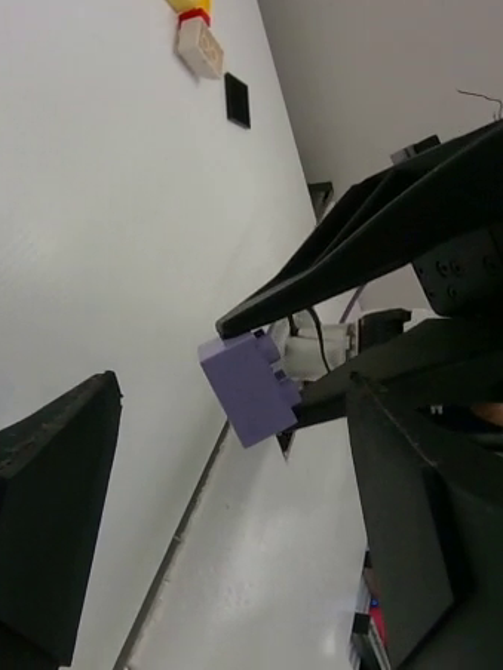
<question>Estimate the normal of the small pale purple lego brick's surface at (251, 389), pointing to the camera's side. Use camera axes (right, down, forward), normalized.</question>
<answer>(0.10, 0.15, -0.98)</answer>
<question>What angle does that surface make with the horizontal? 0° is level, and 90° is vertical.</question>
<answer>60°.</answer>
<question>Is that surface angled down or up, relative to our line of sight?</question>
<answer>Down.</answer>
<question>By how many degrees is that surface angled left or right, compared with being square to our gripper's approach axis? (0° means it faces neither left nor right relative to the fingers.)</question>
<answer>Right by 8°.</answer>
